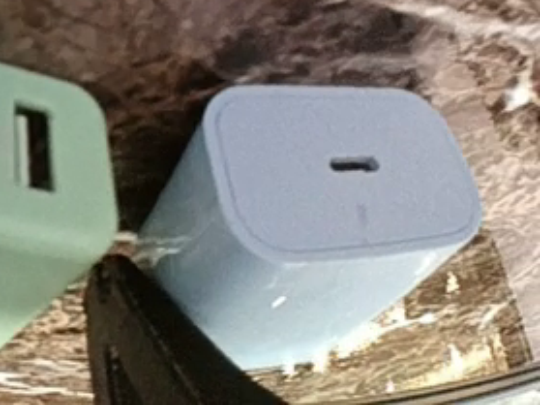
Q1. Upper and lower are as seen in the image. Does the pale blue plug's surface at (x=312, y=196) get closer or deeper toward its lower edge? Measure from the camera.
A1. Closer.

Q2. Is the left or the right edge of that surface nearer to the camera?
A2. Left.

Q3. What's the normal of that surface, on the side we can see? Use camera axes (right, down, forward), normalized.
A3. (0.49, -0.39, -0.78)

